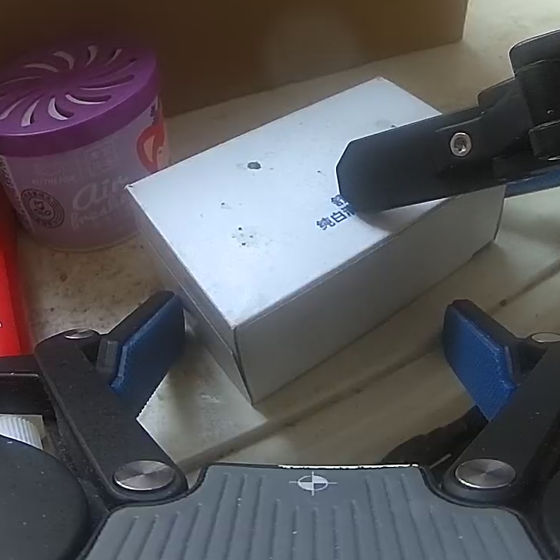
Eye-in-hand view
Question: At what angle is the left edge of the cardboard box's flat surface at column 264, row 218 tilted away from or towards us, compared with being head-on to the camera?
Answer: 5° away from us

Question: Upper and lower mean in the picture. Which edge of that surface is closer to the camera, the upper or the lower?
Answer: the lower edge

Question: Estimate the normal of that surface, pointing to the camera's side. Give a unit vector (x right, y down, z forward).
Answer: (-0.05, -0.63, -0.77)

